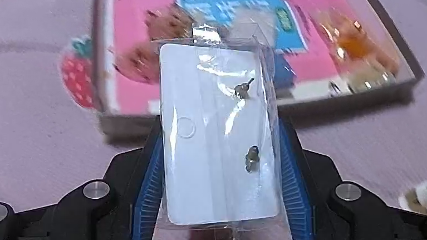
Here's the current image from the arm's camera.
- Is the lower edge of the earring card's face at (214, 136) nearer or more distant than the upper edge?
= Nearer
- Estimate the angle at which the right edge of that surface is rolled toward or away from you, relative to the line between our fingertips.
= 7° away
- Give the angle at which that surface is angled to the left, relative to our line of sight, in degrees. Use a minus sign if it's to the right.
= -7
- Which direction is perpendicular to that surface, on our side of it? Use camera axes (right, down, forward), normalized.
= [0.12, -0.35, -0.93]
